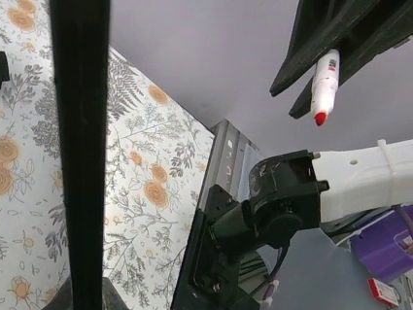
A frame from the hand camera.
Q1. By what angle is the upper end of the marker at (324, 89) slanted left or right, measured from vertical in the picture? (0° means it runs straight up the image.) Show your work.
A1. Ends: upper (330, 50); lower (319, 125)
Result: right by 9°

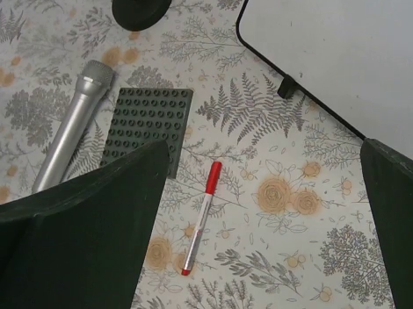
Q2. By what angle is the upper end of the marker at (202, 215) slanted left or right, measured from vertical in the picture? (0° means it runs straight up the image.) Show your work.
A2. Ends: upper (218, 161); lower (185, 276)
Result: right by 16°

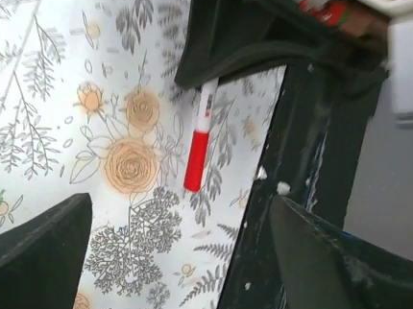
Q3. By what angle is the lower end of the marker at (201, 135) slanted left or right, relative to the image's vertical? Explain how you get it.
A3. Ends: lower (191, 191); upper (210, 78)
Result: left by 10°

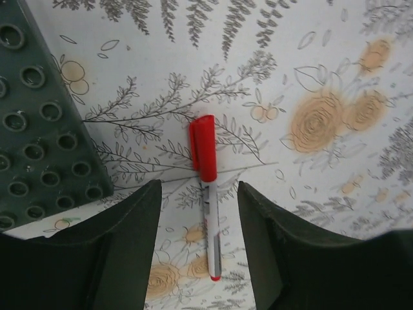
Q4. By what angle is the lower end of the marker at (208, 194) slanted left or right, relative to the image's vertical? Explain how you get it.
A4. Ends: lower (218, 280); upper (199, 116)
Result: right by 7°

